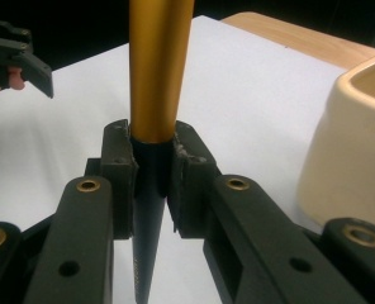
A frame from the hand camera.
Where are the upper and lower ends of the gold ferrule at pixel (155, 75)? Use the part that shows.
(158, 0) and (152, 142)
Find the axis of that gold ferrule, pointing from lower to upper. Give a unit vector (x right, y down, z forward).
[0.11, -0.78, -0.62]
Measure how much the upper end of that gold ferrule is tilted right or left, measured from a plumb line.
Right by 10°.
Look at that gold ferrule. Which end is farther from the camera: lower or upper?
Lower.
